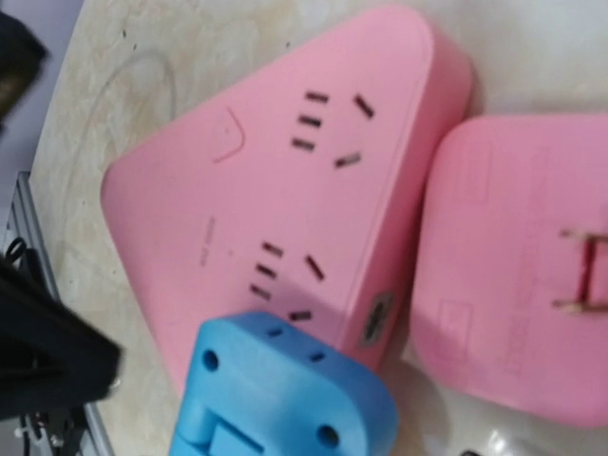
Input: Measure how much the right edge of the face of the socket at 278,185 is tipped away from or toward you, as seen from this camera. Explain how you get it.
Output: Normal (right, down, forward): [-0.57, -0.02, -0.82]
Result: toward by 38°
